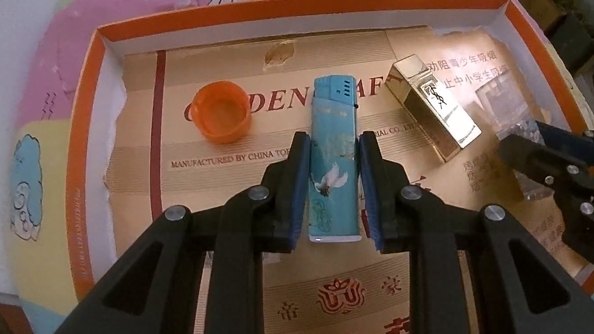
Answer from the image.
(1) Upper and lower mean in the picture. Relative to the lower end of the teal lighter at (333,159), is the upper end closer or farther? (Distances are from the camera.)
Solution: farther
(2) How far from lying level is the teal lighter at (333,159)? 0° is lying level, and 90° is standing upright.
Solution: 0°
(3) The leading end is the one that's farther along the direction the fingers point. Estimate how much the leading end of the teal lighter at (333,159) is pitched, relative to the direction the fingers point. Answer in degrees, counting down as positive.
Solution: -39
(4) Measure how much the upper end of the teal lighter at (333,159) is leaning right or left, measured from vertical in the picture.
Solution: 0°
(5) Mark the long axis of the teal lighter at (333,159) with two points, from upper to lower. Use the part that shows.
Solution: (333,75) and (334,242)
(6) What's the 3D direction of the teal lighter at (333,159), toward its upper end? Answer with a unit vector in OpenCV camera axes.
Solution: (0.06, -0.96, 0.26)
